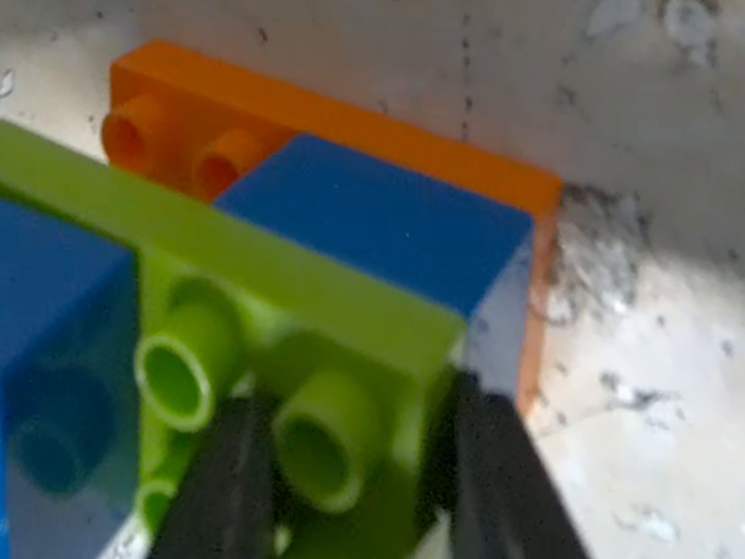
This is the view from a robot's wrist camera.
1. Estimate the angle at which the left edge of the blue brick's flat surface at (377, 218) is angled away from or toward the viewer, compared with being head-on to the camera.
7° toward the viewer
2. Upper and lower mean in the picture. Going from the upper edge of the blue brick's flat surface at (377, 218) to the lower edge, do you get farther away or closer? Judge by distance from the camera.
closer
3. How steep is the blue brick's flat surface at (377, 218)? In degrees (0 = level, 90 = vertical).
89°
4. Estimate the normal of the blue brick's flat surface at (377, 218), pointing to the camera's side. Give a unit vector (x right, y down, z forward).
(0.07, -0.79, -0.61)
